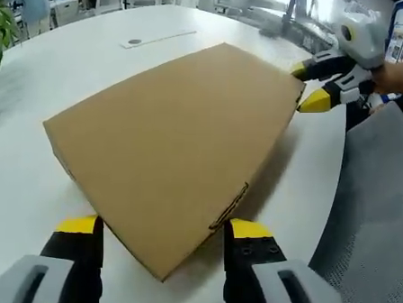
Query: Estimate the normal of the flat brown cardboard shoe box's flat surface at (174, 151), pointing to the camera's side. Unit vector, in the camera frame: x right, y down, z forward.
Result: [0.18, -0.60, -0.78]
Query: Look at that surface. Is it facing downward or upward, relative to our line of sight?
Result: Upward.
